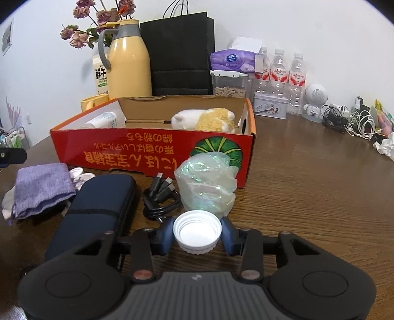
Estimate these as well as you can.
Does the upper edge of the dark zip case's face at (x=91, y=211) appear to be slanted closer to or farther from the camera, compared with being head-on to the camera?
farther

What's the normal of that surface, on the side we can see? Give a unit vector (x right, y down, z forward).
[0.00, -0.89, -0.46]

